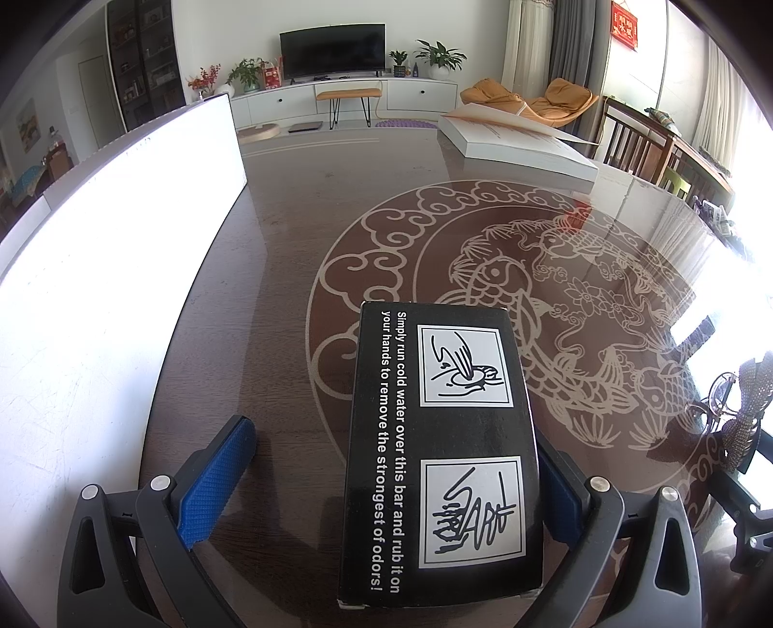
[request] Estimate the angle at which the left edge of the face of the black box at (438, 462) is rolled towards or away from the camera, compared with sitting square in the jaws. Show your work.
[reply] Normal (right, down, forward): [0.03, -0.65, -0.76]
Line between the fingertips: [1.00, 0.01, 0.04]
Result: 1° away
